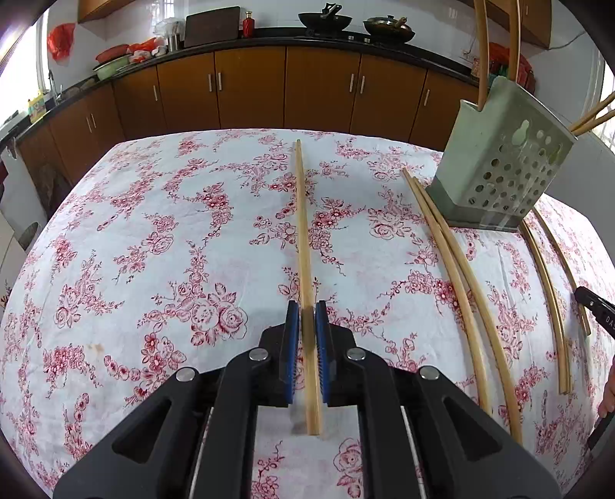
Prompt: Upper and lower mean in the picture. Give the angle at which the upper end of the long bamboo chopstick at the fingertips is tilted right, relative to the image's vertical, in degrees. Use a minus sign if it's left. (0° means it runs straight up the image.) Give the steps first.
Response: Ends: upper (298, 139); lower (314, 435)
Result: -3

